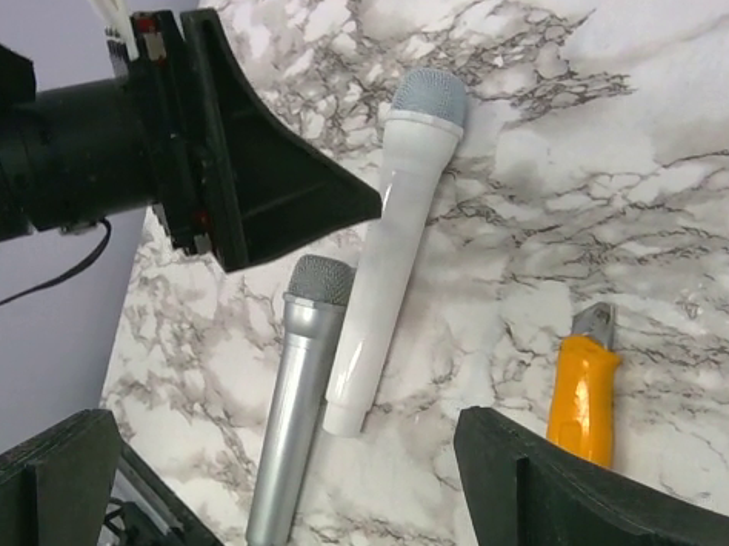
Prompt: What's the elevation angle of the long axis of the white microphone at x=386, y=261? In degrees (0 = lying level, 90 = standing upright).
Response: 3 degrees

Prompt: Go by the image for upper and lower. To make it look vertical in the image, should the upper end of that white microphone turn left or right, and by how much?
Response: turn it left by 16 degrees

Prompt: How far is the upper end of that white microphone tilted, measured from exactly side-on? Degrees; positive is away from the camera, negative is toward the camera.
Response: -2

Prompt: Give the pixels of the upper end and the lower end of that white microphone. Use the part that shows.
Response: x=440, y=71 and x=337, y=435

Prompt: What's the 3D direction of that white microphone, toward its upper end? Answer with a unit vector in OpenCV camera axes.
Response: (0.26, -0.96, -0.05)

